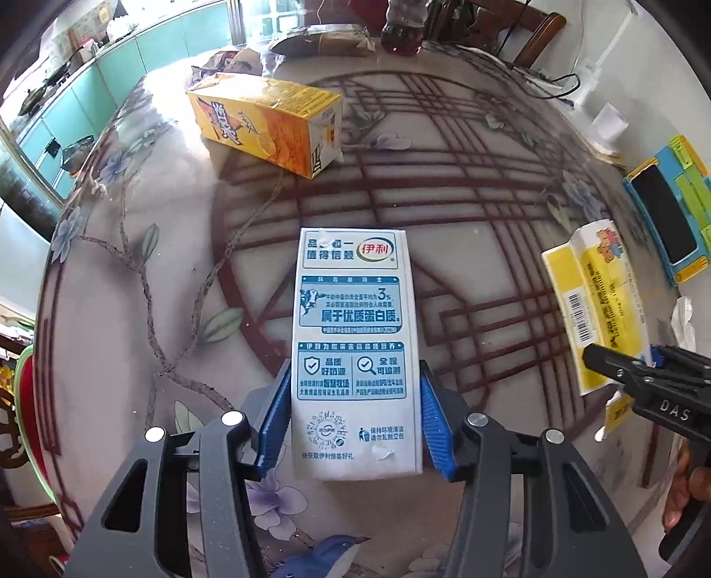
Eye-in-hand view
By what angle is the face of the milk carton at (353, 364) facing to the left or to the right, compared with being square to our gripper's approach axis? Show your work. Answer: Normal (right, down, forward): (0.06, -0.39, -0.92)
Fingers: (-0.01, -0.23, 0.97)
Result: 4 degrees to the right
